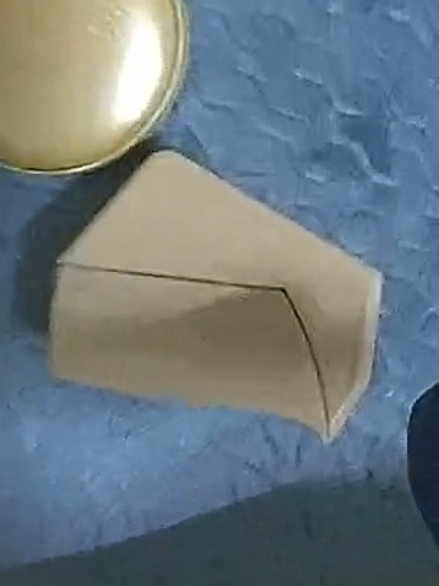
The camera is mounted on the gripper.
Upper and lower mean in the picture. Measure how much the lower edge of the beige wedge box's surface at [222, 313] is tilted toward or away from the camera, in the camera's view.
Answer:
5 degrees away from the camera
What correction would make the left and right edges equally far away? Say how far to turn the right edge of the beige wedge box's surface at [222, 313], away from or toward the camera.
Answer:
Turn it 7 degrees away from the camera
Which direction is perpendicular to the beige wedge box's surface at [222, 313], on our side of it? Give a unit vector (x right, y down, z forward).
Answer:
[-0.12, 0.07, -0.99]
